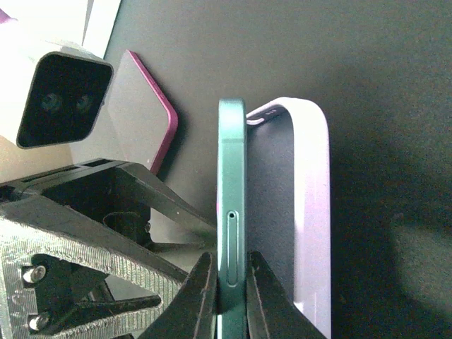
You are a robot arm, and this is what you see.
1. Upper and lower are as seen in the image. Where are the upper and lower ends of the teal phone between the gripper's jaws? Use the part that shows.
(234, 99) and (230, 338)
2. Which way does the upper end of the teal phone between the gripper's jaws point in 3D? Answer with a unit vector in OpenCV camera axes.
x=0.02, y=-1.00, z=0.10
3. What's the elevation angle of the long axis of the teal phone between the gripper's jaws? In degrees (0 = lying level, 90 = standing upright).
1°
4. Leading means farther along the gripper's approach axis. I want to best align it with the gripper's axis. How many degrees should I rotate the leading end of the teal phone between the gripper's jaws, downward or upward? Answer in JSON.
{"turn": "down", "degrees": 59}
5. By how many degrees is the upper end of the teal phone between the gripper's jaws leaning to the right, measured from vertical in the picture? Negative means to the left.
1
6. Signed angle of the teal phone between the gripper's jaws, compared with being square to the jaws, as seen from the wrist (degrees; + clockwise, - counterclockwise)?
2
